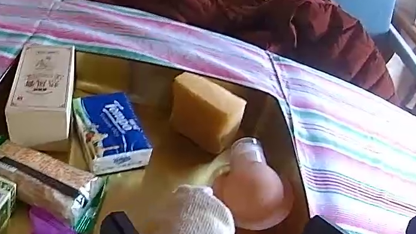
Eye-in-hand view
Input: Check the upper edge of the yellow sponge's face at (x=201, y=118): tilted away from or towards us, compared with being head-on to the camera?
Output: Towards.
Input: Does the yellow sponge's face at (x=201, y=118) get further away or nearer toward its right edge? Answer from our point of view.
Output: Nearer.
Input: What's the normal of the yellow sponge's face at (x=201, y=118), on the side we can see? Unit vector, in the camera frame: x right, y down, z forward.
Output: (-0.45, 0.47, -0.76)
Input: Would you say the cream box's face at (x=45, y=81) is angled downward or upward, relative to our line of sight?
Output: Up.
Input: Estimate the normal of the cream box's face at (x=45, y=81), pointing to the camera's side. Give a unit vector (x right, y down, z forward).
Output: (0.24, -0.71, -0.66)
